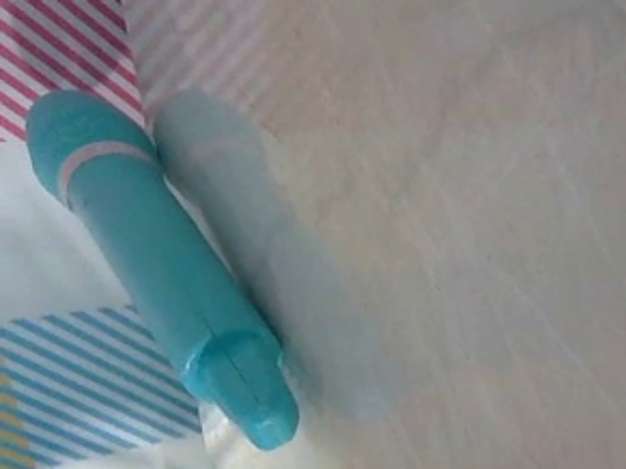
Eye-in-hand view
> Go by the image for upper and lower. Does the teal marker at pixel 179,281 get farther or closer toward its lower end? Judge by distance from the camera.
closer
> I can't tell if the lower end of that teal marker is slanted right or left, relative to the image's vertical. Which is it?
right
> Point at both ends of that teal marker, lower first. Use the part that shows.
289,440 and 49,94
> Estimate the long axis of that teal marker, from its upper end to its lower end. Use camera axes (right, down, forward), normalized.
x=0.39, y=0.47, z=-0.79
